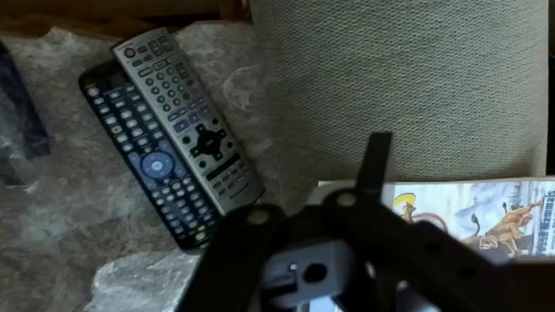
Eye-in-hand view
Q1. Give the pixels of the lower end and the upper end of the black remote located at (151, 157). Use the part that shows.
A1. (205, 241) and (94, 67)

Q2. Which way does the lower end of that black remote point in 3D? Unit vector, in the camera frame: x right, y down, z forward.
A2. x=0.45, y=0.84, z=0.31

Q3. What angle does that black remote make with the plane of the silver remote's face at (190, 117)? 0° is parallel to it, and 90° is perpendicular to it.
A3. 1°

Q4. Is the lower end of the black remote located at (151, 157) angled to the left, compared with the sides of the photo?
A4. No

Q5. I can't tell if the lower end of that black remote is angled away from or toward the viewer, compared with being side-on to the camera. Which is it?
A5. Away

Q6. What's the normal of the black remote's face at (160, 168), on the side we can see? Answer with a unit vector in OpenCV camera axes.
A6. x=-0.10, y=0.39, z=-0.91

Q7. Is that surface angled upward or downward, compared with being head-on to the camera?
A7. Down

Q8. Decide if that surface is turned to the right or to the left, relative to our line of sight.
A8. Left

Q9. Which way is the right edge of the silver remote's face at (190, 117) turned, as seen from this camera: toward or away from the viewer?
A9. Away

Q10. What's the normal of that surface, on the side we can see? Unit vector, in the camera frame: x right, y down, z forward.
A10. x=0.55, y=0.00, z=-0.83

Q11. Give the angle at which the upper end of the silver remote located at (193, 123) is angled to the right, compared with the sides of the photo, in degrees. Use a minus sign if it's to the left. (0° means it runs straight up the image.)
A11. -32

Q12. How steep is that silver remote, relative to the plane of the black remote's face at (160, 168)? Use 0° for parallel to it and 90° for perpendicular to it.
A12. 0°

